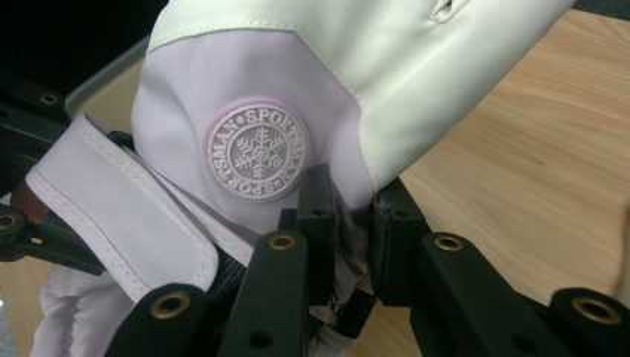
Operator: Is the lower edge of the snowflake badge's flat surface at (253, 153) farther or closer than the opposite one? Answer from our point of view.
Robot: farther
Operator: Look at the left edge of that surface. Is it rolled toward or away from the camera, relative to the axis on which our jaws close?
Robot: toward
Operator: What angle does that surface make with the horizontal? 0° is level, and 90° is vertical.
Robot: 52°
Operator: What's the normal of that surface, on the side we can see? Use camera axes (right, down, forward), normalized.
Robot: x=0.17, y=0.29, z=-0.94
